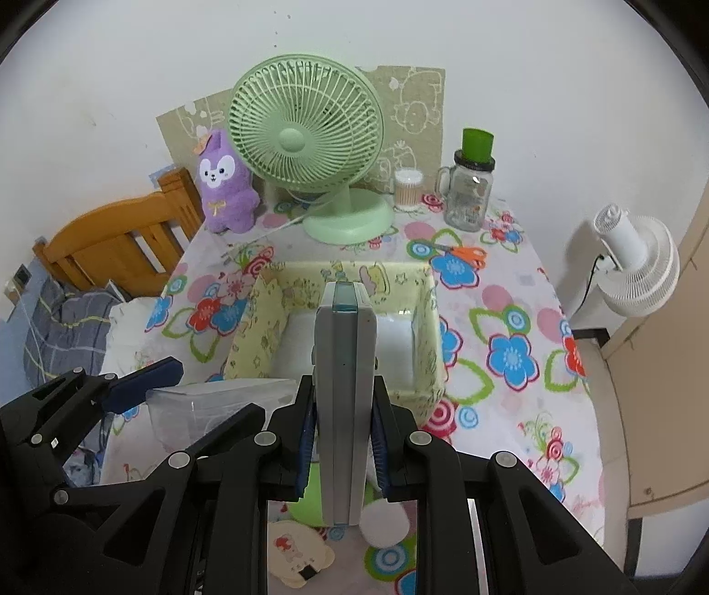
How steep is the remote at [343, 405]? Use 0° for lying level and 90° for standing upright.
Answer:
51°
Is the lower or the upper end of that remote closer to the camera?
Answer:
Upper
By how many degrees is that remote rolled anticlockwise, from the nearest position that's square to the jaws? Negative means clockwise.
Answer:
0
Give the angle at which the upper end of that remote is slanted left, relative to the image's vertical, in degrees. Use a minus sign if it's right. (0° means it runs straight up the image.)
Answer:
-1
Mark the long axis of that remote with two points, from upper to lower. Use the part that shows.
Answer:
[344, 282] and [340, 526]
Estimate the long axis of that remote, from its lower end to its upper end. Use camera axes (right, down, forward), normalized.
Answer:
[0.02, -0.98, -0.21]
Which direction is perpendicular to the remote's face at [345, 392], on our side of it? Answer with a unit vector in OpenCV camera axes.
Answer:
[0.03, 0.20, -0.98]
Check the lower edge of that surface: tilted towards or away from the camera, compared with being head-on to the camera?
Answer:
Away
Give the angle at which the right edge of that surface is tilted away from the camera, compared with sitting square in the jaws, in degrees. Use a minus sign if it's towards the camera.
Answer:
-1
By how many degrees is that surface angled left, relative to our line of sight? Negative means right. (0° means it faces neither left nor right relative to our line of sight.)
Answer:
0
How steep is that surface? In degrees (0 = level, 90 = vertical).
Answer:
51°
